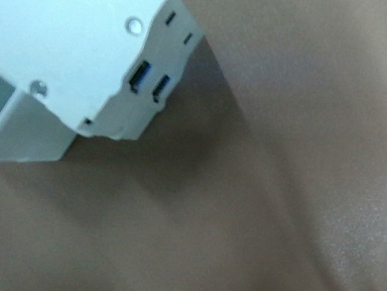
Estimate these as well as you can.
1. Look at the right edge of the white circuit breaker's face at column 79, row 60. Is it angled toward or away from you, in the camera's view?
toward
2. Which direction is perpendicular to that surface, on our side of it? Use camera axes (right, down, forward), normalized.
[-0.21, -0.01, -0.98]
